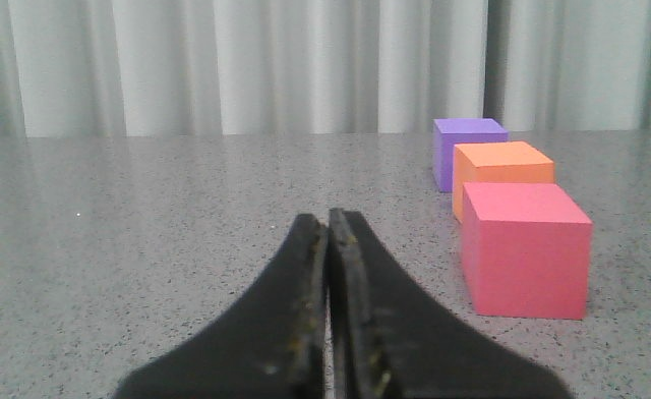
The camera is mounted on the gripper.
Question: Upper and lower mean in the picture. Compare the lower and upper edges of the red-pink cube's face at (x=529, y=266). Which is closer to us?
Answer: Upper

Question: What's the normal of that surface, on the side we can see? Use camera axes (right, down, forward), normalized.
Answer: x=-0.15, y=0.38, z=-0.91

